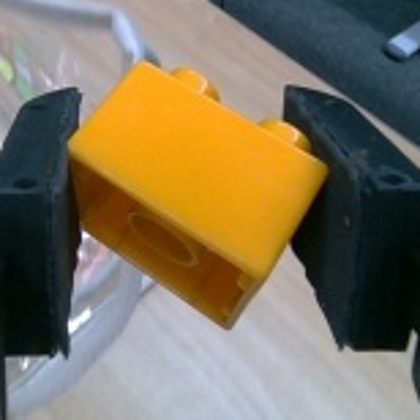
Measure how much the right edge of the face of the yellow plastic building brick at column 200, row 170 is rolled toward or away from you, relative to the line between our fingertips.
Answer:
away by 1°
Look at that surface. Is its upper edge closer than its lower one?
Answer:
no
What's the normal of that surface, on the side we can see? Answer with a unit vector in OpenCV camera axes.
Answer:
(0.14, -0.33, -0.93)
